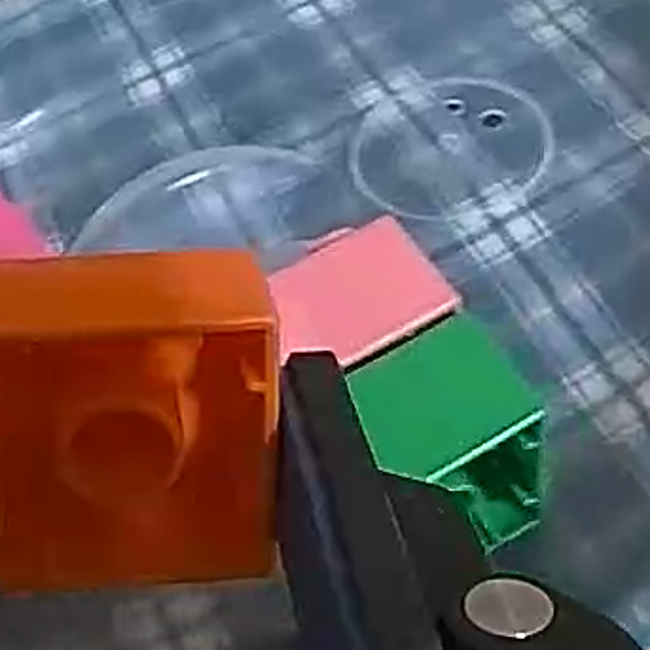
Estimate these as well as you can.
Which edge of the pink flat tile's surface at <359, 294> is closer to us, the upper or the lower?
The lower edge

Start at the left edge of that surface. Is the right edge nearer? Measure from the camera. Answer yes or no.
Yes

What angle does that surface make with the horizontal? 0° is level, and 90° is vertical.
2 degrees

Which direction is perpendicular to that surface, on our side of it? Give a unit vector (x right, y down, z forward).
(-0.14, -0.59, -0.79)

